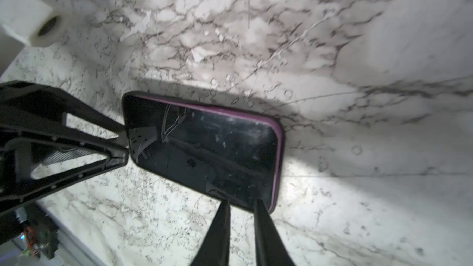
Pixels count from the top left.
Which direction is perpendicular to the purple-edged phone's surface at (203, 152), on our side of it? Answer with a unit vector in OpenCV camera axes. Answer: x=-0.41, y=0.30, z=-0.86
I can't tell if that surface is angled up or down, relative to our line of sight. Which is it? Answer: down
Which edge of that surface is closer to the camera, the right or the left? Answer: right
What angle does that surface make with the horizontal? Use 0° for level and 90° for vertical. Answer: 3°
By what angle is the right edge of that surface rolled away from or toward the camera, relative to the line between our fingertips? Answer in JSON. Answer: {"direction": "toward", "degrees": 23}
